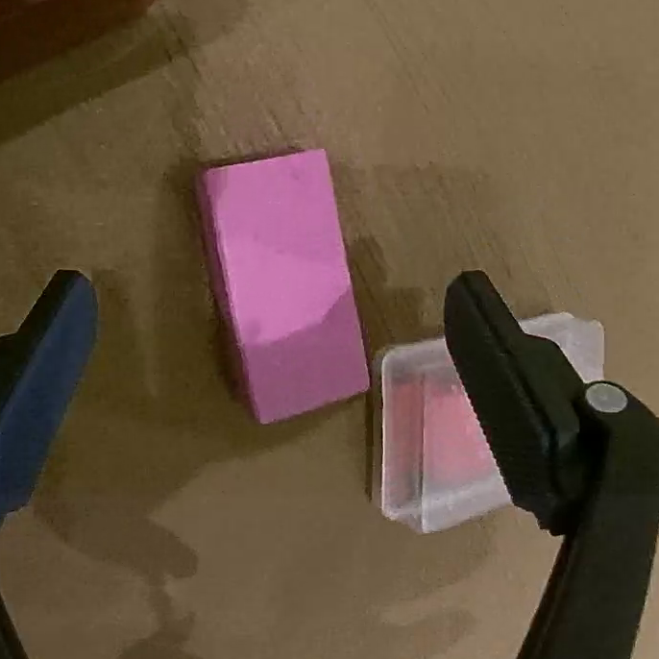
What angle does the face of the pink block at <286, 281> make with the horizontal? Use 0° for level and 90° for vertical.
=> 4 degrees.
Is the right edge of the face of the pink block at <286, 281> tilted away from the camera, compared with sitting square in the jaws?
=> Yes.
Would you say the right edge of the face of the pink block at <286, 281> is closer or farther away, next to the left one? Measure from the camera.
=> Farther away.
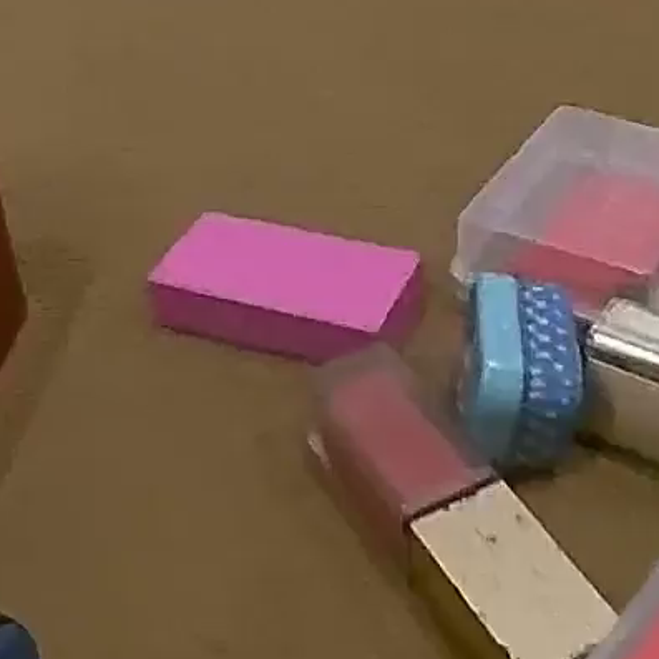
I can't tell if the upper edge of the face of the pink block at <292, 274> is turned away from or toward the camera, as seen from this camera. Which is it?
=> Away.
